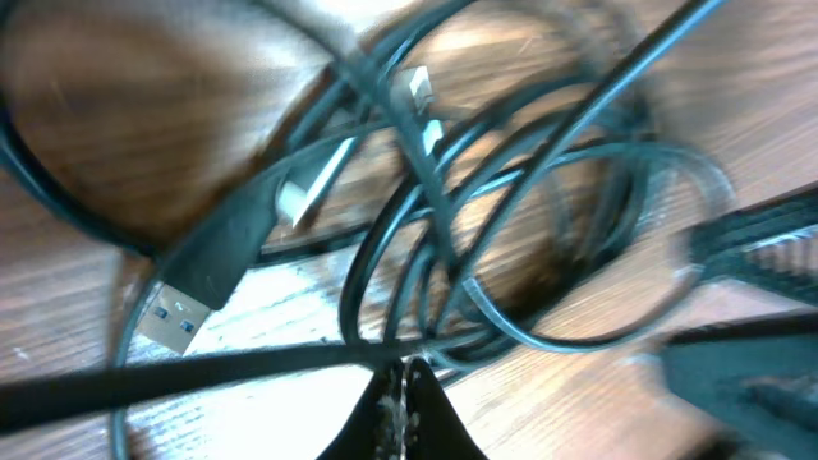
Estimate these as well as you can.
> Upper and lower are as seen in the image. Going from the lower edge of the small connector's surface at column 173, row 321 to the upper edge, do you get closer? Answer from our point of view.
Yep.
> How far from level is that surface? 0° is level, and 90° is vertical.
1°.
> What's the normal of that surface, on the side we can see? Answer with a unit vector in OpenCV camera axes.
x=0.45, y=0.39, z=-0.81
